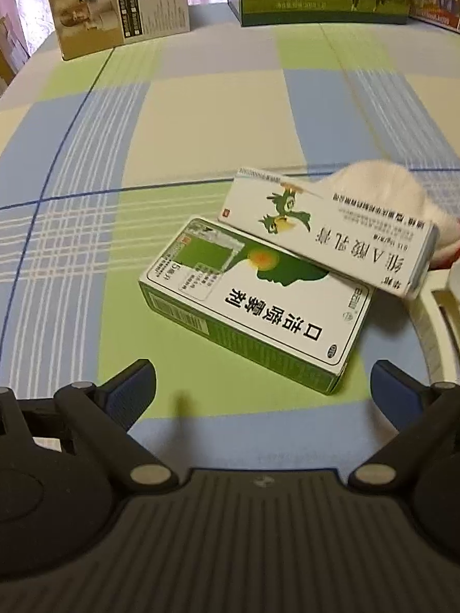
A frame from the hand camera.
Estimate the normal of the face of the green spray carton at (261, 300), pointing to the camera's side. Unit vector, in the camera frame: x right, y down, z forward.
(-0.08, -0.48, -0.87)
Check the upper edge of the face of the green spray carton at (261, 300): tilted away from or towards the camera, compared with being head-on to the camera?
Away
